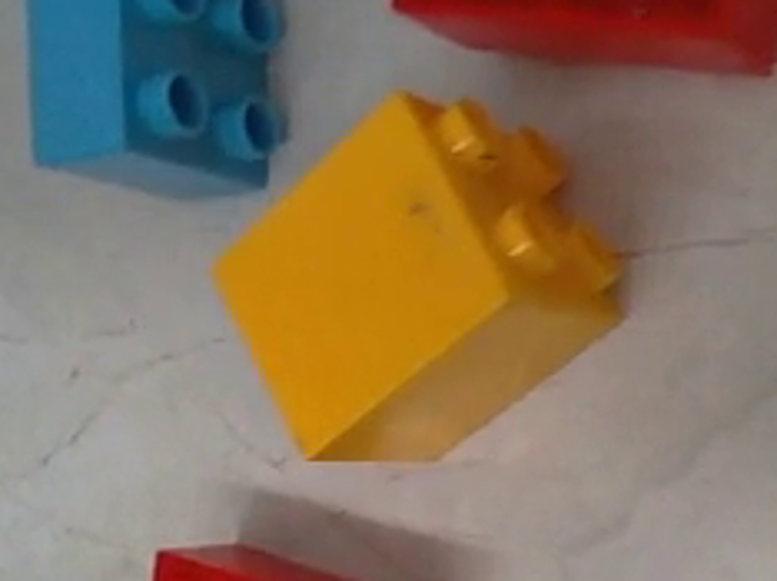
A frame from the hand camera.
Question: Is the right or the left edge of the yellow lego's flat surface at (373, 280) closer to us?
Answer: Right.

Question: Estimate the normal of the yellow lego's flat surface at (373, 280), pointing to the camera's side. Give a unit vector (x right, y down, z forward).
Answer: (-0.57, -0.11, -0.81)

